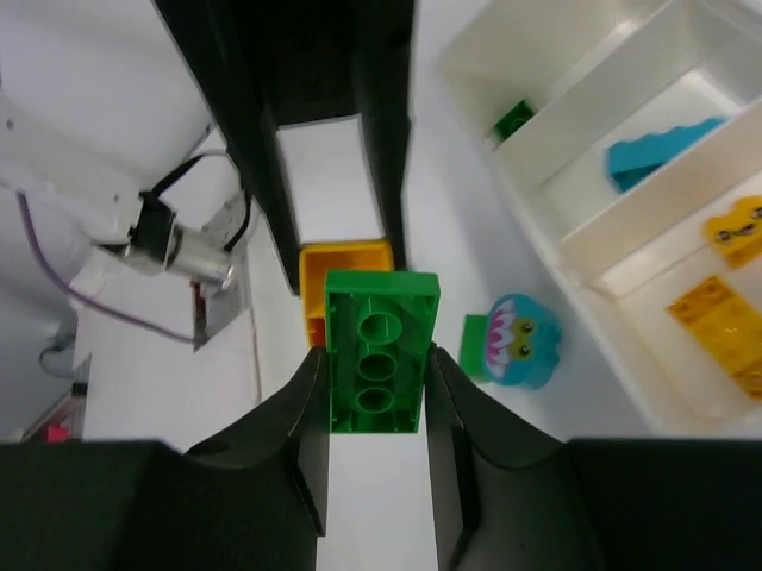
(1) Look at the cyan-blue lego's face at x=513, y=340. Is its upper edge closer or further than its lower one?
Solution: Further
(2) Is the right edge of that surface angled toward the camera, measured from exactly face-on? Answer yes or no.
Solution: Yes
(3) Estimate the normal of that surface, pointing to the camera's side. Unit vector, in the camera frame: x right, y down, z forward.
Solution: (-0.62, -0.27, -0.73)
